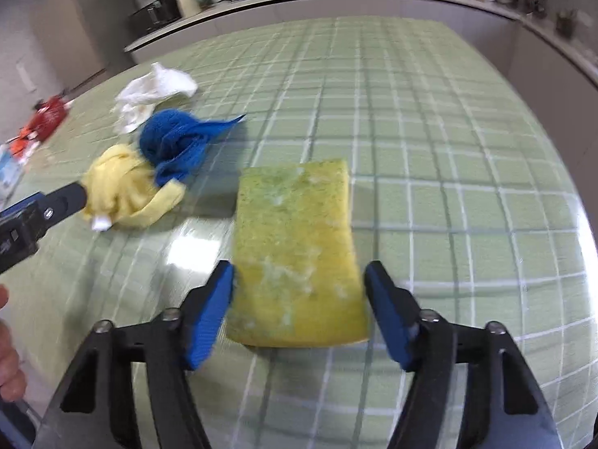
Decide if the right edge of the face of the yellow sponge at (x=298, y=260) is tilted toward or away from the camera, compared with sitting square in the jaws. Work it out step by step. Normal (right, down, forward): [-0.19, -0.41, -0.89]
Line between the fingertips: [1.00, 0.00, 0.01]
Result: toward
